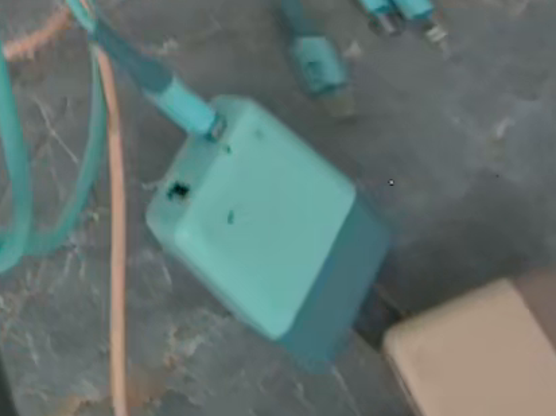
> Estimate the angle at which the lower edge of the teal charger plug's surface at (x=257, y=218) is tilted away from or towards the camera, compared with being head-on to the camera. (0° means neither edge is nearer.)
towards by 4 deg
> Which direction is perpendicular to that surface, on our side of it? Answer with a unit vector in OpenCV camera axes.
(0.15, -0.08, -0.99)
